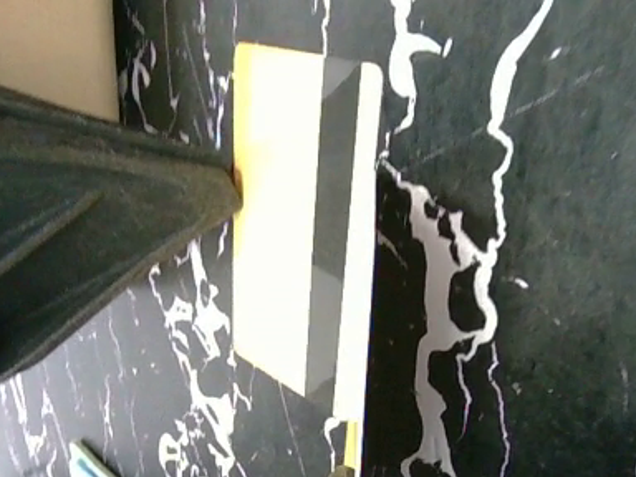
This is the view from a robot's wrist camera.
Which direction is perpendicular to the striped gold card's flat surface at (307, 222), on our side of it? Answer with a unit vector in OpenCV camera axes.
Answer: x=-0.78, y=0.09, z=-0.62
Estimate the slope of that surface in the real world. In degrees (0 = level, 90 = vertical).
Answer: 1°.
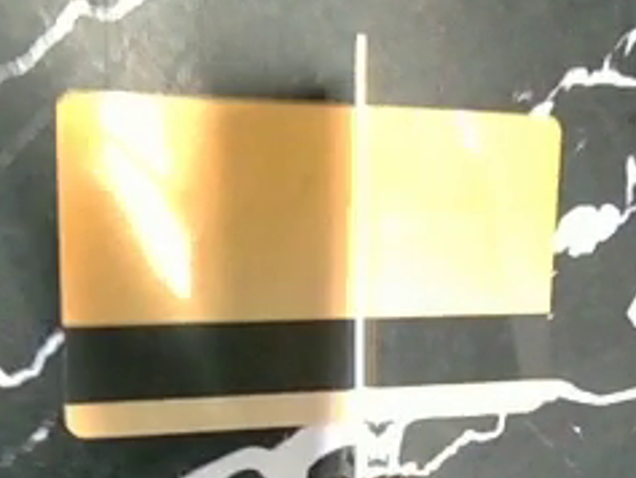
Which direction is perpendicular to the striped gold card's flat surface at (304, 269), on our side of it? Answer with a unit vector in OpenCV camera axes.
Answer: x=0.26, y=0.10, z=-0.96
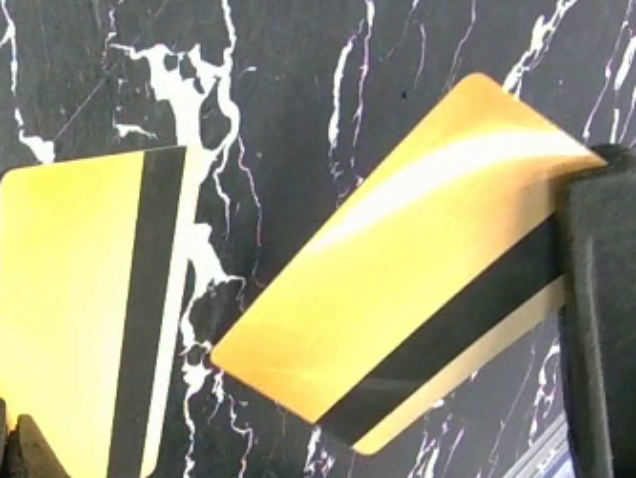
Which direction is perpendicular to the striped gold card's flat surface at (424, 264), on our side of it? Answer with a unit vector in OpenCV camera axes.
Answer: x=0.17, y=0.38, z=-0.91
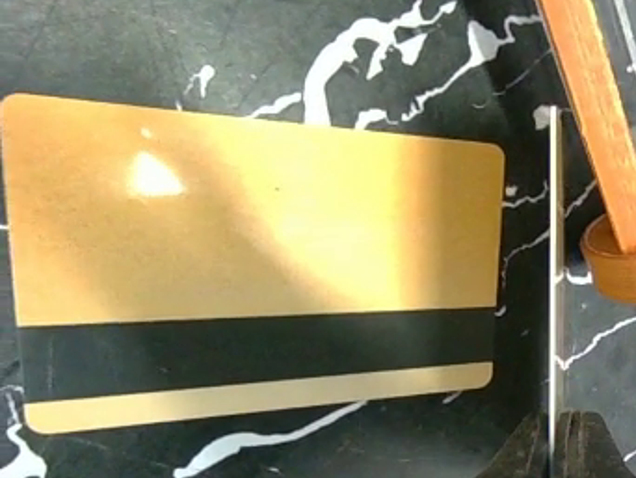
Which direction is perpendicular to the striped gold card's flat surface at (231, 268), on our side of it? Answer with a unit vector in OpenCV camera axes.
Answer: x=0.27, y=0.11, z=-0.96
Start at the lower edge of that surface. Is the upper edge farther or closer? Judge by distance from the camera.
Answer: Closer.
